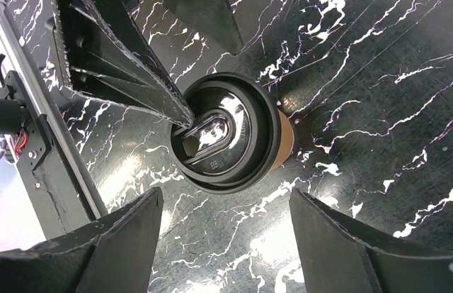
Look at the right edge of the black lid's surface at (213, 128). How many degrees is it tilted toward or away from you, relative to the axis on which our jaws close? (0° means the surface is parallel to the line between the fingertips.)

toward me by 26 degrees

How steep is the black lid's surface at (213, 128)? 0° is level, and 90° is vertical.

4 degrees

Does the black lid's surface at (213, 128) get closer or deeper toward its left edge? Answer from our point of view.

deeper

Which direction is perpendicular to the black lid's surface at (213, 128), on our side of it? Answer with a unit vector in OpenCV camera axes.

[-0.46, 0.02, -0.89]

